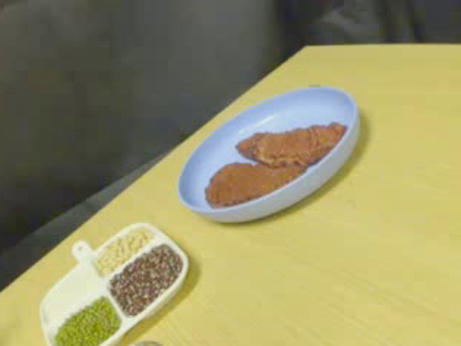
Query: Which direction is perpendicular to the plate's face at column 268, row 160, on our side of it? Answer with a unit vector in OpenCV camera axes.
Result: (-0.53, -0.71, -0.46)
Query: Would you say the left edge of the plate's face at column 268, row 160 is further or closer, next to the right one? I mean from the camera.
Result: further
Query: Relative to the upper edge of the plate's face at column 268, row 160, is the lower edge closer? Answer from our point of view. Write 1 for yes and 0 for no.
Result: 1
